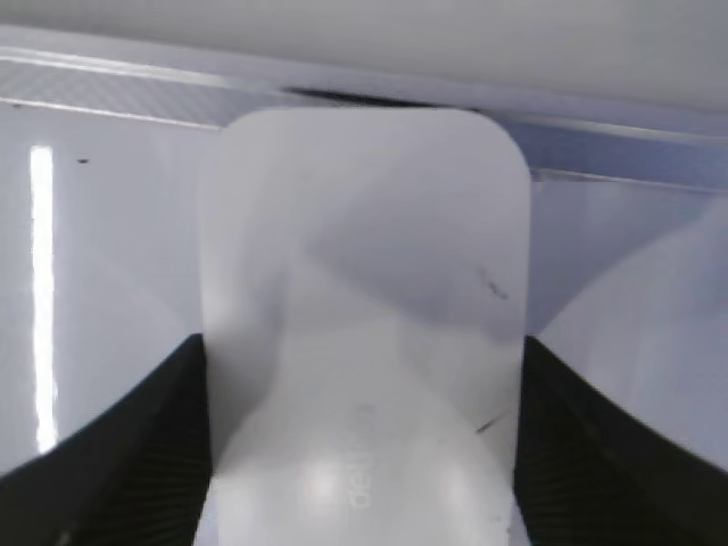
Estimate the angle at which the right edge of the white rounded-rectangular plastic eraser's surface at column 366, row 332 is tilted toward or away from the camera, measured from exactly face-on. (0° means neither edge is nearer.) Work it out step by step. Normal (right, down, forward): x=-0.02, y=0.20, z=-0.98
Result: 1 degree toward
